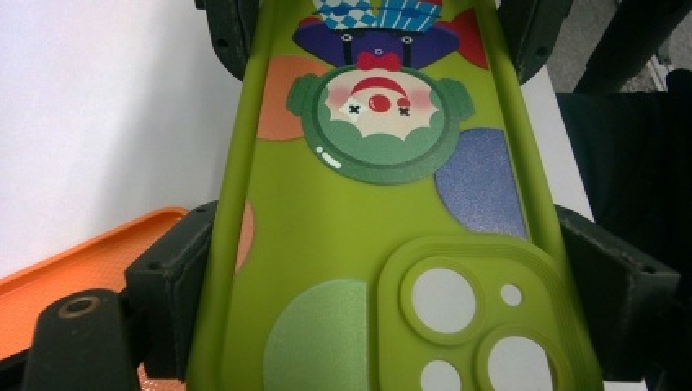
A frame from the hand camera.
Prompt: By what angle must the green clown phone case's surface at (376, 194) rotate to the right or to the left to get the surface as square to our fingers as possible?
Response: Turn it 1° to the right

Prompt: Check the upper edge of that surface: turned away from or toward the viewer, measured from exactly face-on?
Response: Away from the viewer

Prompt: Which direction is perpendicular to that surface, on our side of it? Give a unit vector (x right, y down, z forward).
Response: x=-0.01, y=-0.44, z=-0.90

